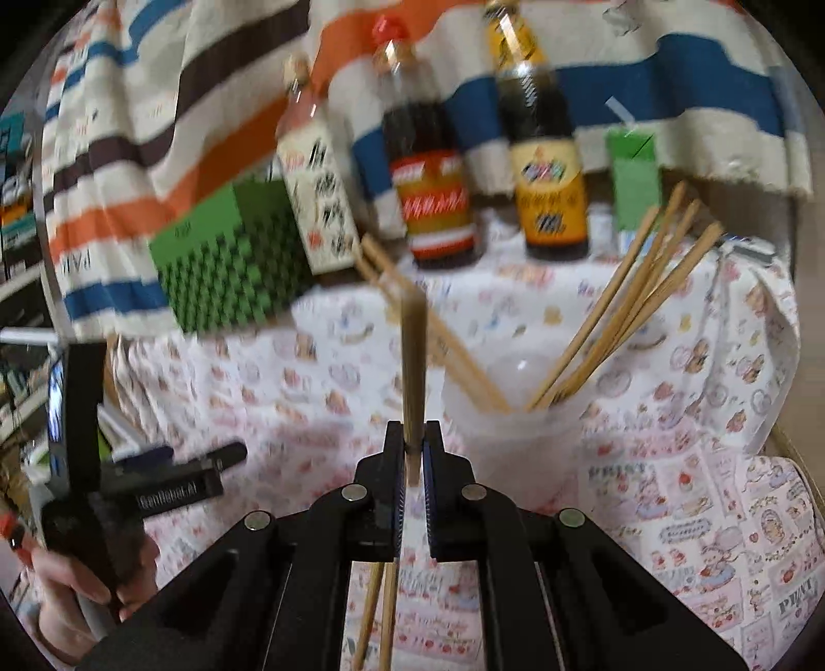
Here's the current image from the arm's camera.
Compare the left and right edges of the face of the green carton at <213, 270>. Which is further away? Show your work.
Normal (right, down, forward): [-0.21, 0.49, -0.85]
Result: The left edge.
